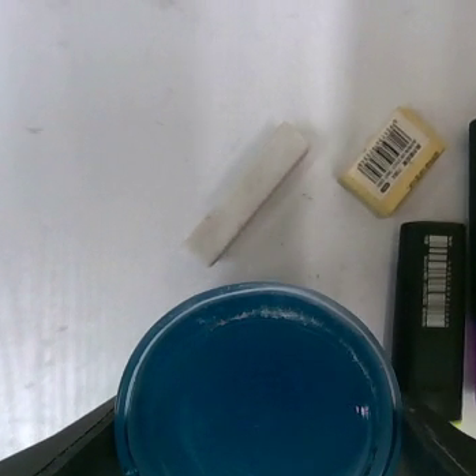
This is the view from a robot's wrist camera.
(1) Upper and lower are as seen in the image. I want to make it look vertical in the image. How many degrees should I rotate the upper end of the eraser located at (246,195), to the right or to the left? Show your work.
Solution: Ends: upper (297,132); lower (197,257)
Result: Turn it 39 deg left
